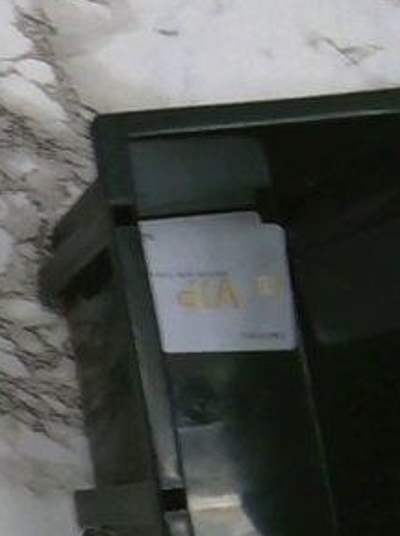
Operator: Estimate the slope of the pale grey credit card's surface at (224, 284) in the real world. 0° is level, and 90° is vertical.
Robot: 2 deg
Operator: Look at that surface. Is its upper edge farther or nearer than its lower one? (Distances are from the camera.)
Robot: farther
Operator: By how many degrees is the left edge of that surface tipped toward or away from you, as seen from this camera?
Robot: toward me by 30 deg
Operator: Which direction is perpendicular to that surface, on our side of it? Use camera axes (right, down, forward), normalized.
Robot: [0.46, -0.28, -0.84]
